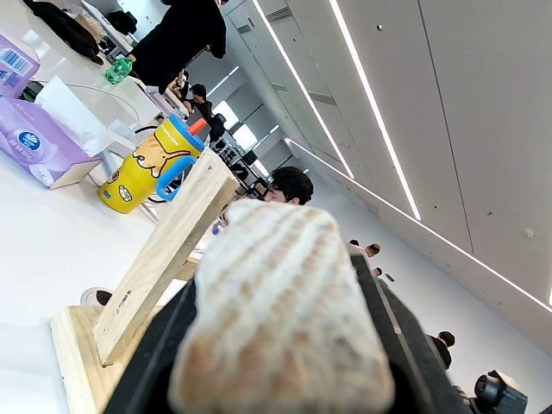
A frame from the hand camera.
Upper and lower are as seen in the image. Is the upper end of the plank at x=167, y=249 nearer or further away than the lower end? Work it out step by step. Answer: Ends: upper x=224, y=160; lower x=95, y=362
Axis, lower to upper (right, down, forward): (0.58, -0.80, -0.15)
Result: nearer
